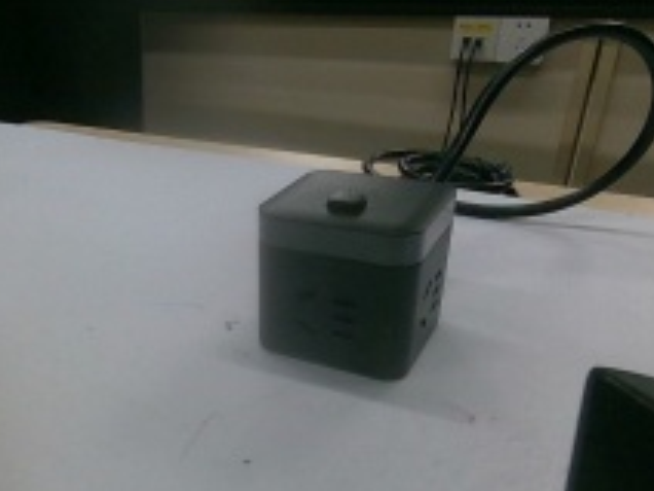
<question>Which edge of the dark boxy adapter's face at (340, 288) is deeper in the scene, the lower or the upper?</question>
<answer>the lower edge</answer>
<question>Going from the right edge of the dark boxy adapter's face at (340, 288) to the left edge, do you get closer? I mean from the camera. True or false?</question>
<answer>false</answer>
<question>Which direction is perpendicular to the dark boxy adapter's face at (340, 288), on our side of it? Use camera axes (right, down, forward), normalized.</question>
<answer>[-0.34, 0.34, -0.88]</answer>
